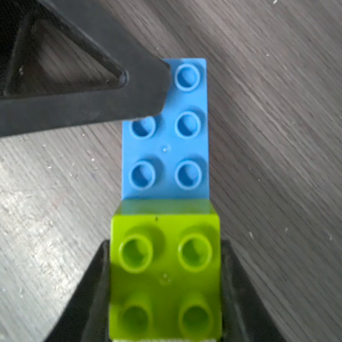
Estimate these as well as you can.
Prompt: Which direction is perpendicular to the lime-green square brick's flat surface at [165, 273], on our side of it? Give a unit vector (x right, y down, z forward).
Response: [-0.07, 0.04, -1.00]

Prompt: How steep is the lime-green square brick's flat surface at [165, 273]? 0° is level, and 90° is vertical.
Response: 5 deg.

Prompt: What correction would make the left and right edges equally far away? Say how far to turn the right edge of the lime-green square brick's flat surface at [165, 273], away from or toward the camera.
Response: Turn it 5 deg away from the camera.

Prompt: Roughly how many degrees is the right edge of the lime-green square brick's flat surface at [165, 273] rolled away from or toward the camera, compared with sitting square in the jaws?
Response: 3 deg toward.

